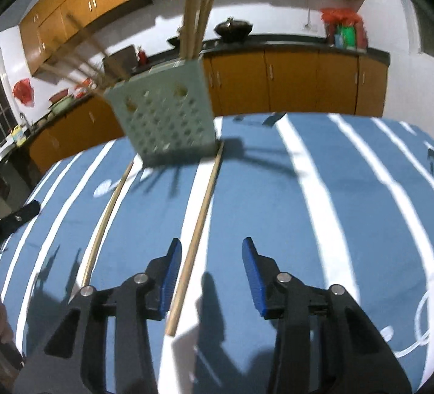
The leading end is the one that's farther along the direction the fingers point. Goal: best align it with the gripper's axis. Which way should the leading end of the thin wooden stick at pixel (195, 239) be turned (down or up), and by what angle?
turn it 35° down
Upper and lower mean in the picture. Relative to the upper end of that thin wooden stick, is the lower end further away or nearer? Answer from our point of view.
nearer
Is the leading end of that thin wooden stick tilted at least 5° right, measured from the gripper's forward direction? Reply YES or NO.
YES
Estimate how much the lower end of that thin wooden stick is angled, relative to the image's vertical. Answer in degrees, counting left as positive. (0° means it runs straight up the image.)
16
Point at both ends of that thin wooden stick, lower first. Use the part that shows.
(169, 335) and (223, 141)
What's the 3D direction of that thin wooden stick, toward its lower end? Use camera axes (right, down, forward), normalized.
(-0.18, 0.74, -0.64)
